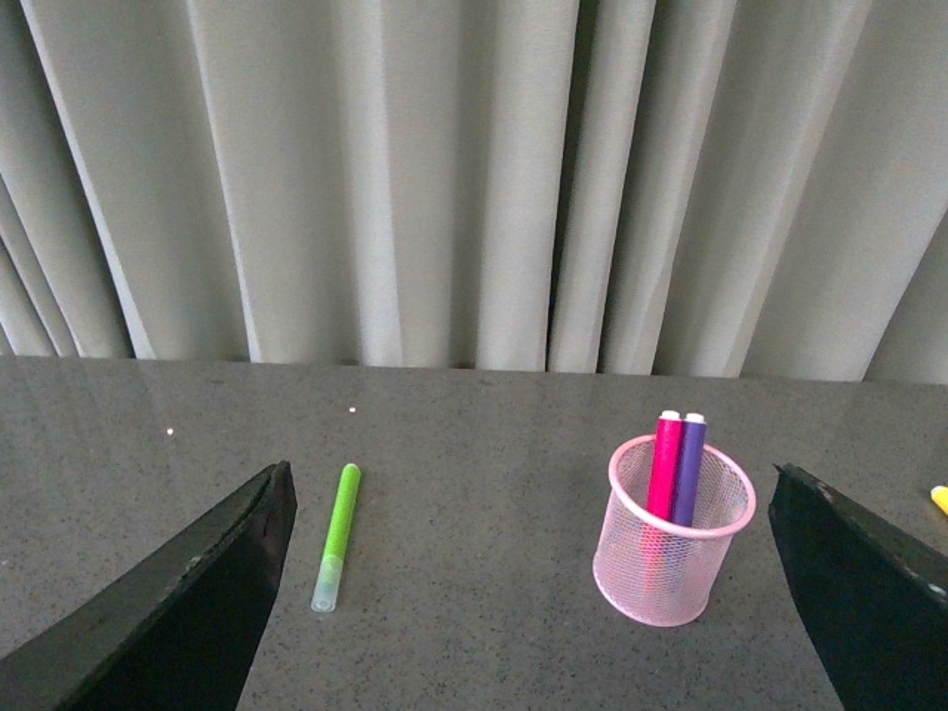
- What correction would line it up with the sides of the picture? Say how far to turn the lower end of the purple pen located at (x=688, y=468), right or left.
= Turn it 8° right
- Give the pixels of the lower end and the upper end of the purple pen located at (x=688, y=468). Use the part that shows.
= (x=680, y=525) and (x=696, y=413)
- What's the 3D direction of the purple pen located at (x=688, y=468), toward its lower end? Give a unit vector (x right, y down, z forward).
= x=-0.12, y=0.99, z=0.00
